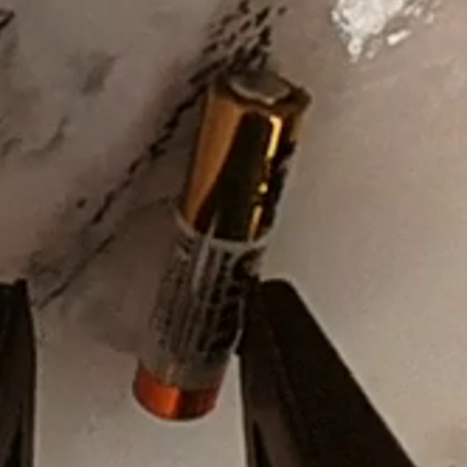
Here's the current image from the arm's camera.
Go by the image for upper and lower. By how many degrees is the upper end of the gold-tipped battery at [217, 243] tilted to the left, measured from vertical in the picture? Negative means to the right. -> -15
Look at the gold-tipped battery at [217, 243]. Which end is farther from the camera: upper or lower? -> the lower end
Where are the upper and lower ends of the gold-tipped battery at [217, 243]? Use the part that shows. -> [262, 66] and [167, 419]
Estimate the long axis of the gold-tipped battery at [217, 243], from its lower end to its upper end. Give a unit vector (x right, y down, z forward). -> [0.21, -0.81, -0.54]
